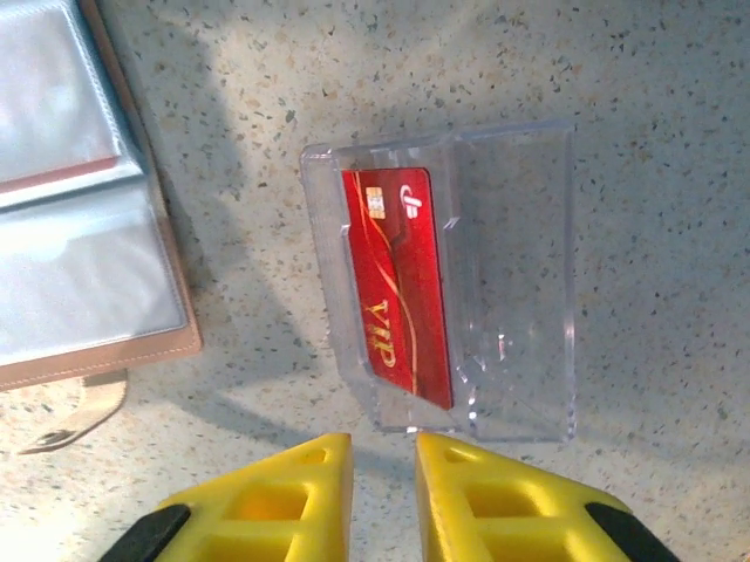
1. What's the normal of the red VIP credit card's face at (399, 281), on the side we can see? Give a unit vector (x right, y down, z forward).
x=-0.76, y=0.28, z=-0.59
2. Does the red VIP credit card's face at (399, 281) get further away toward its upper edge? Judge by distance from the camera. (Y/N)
N
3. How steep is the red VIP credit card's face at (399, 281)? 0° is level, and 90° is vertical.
49°.
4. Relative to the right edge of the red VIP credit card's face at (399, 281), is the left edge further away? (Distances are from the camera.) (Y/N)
Y
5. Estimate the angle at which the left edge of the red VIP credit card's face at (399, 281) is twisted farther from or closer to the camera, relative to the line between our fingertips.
49° farther from the camera.
